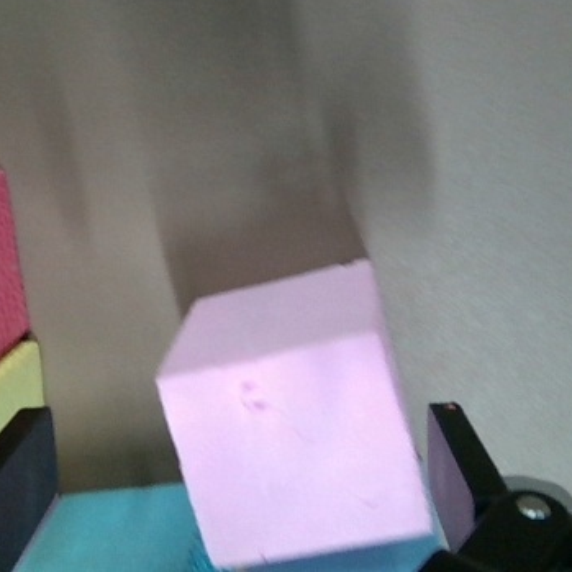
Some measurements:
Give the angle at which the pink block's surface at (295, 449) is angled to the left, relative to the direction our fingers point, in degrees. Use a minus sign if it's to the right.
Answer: 7
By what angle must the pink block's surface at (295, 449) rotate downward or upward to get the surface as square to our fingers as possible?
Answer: turn it 1 deg up
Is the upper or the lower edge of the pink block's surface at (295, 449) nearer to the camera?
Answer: upper
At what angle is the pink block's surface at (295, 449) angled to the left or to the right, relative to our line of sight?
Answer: 6 deg left
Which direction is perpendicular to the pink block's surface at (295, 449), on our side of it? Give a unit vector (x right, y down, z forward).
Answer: (-0.11, 0.29, -0.95)
